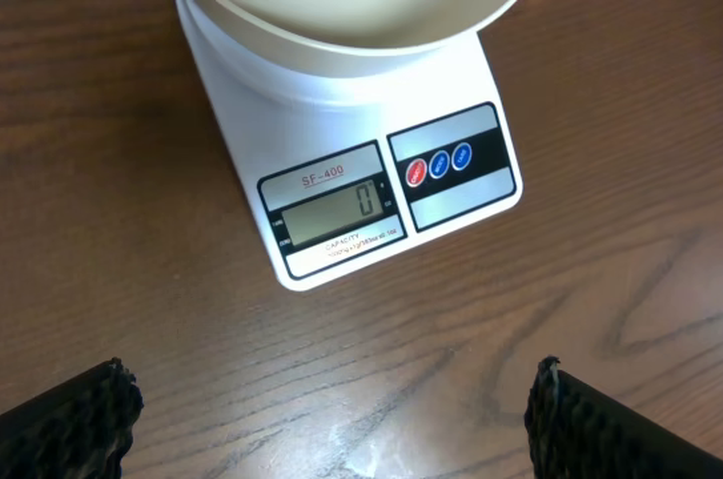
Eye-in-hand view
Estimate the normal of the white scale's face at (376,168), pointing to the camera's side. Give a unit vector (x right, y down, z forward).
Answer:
[0.28, 0.04, -0.96]
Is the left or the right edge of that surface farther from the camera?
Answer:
Right
